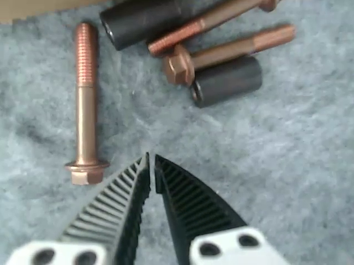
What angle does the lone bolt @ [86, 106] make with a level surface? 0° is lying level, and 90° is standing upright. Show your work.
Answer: Ends: upper [86, 22]; lower [86, 184]
Axis, lower to upper (right, down, forward): x=0.03, y=-1.00, z=-0.07
Up: x=0.10, y=0.14, z=-0.99
Result: 4°
